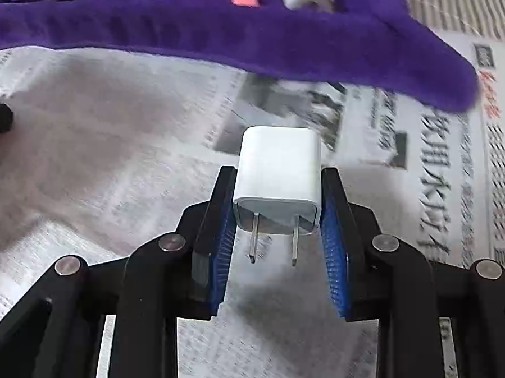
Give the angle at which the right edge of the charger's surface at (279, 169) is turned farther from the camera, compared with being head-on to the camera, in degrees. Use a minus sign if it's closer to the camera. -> -3
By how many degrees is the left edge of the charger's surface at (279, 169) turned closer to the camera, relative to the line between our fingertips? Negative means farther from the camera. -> -3
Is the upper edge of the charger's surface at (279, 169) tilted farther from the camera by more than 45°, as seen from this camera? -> no
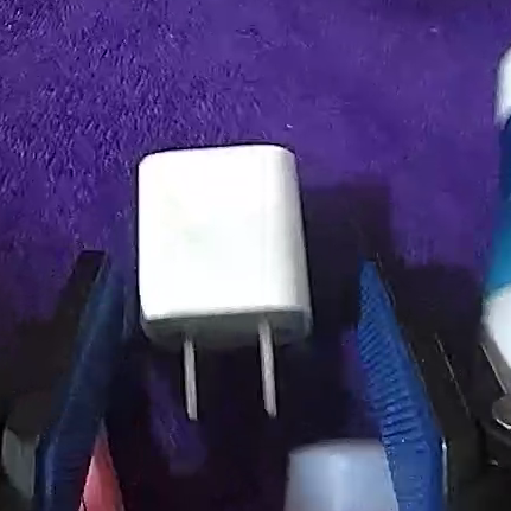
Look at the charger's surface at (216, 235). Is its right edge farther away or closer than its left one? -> closer
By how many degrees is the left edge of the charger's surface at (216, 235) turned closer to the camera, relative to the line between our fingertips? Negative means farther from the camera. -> -7
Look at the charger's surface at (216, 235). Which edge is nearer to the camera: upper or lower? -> lower
